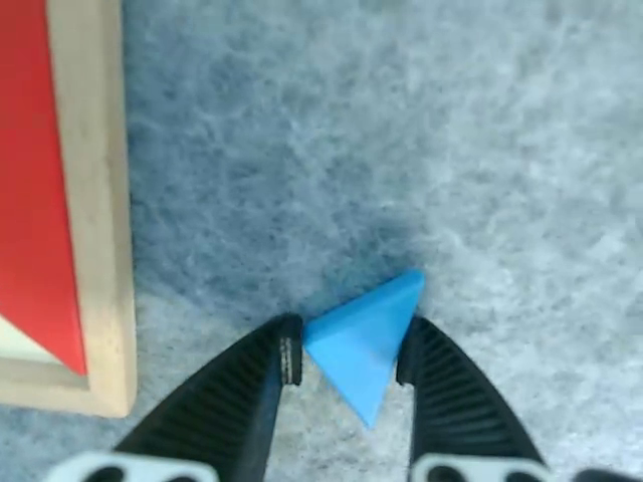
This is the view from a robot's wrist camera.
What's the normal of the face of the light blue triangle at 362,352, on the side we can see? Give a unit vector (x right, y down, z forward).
(0.07, 0.43, -0.90)
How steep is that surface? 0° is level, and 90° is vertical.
7°
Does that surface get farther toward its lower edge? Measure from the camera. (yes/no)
Yes
